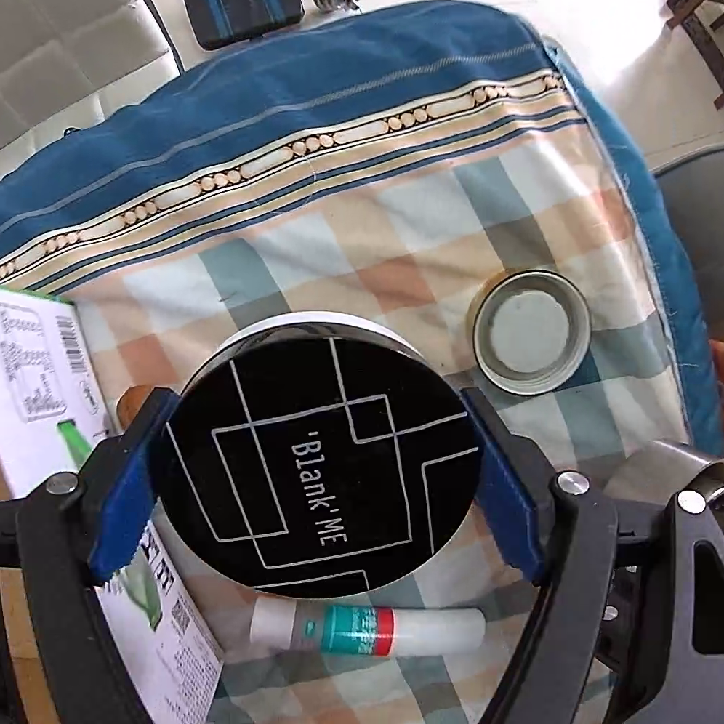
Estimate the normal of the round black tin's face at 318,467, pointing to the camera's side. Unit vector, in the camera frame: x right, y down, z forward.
x=0.11, y=0.33, z=-0.94
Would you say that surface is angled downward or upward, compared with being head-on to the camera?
Downward
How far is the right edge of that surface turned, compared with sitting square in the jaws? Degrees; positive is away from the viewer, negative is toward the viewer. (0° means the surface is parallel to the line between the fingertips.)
-1
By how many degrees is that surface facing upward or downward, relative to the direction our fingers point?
7° upward
